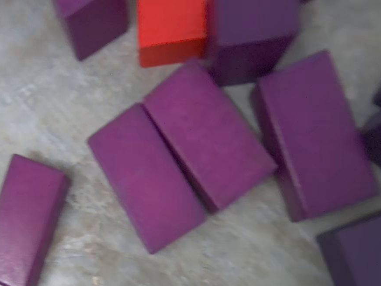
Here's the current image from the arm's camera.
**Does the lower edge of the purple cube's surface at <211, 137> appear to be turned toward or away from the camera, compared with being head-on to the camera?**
Toward.

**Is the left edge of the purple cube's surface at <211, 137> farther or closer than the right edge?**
Closer.

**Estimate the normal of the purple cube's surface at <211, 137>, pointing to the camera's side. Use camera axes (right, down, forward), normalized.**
[0.10, -0.27, -0.96]

